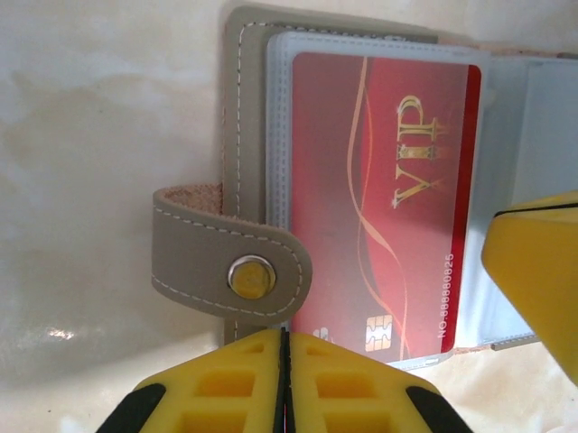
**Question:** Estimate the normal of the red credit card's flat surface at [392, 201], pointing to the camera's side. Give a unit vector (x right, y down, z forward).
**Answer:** [0.29, 0.16, -0.94]

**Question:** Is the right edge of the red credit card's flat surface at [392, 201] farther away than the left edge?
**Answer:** Yep.

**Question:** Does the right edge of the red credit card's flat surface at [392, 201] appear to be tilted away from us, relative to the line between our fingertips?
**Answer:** Yep.

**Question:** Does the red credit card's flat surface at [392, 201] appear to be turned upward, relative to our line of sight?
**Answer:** Nope.

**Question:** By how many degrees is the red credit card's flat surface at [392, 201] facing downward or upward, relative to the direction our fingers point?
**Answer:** Upward by 16 degrees.

